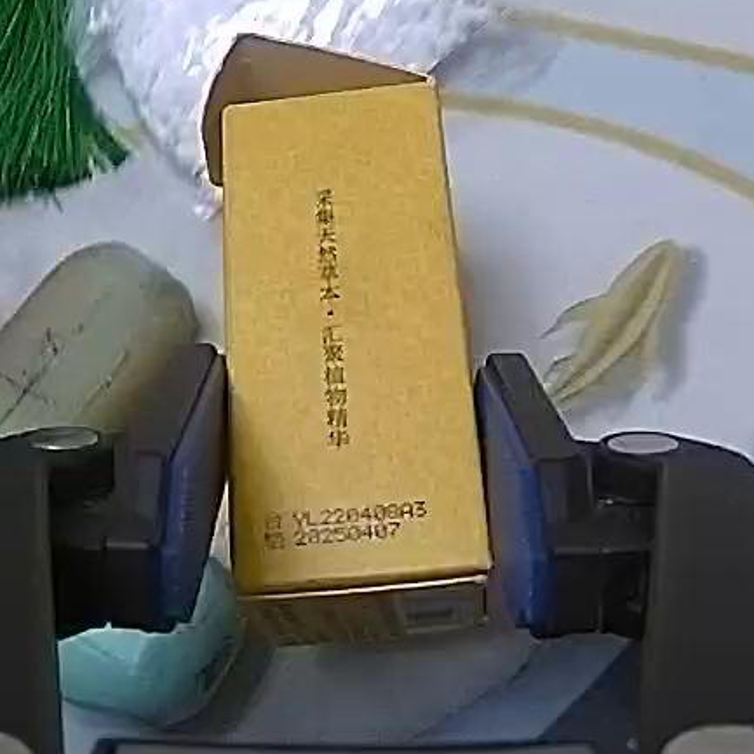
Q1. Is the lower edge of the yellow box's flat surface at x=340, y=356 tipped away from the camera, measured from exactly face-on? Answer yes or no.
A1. No

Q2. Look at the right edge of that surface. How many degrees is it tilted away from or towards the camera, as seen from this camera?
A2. Towards by 8 degrees

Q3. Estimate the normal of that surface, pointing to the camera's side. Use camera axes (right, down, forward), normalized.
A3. (-0.10, -0.40, -0.91)

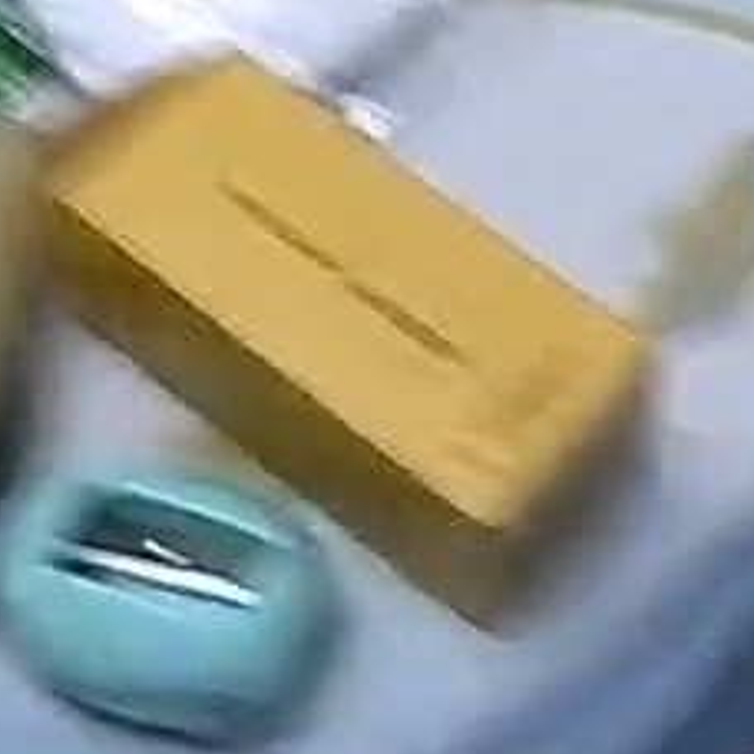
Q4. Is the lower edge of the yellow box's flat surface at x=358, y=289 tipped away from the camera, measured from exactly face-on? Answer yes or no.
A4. No

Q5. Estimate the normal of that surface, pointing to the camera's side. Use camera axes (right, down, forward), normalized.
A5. (-0.05, -0.46, -0.89)

